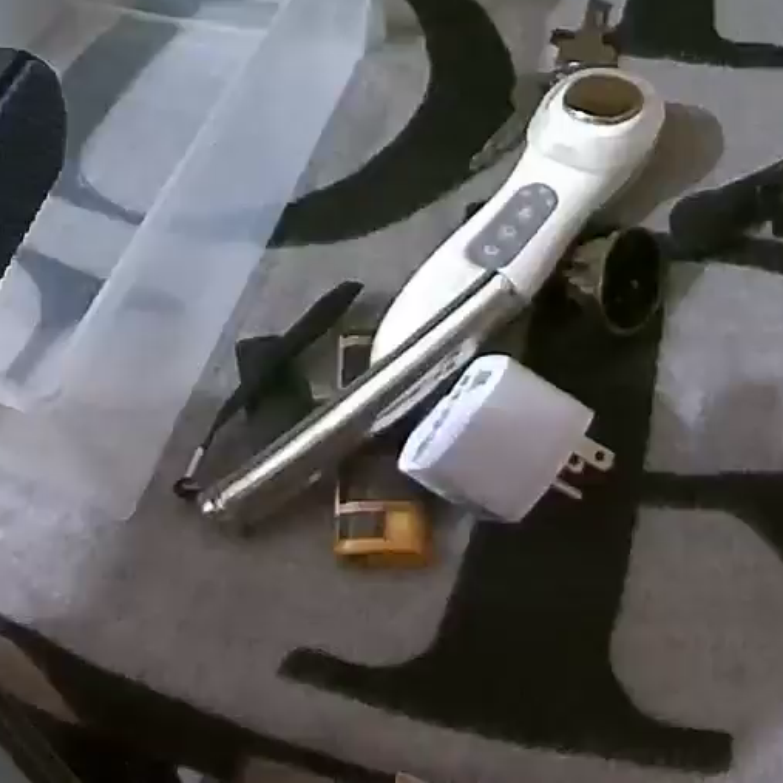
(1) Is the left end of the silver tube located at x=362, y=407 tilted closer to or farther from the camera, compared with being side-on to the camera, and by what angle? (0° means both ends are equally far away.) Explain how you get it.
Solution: Ends: left x=211, y=524; right x=506, y=279
Axis, right to left (right, down, forward): (-0.73, 0.68, 0.02)
Result: 3° farther
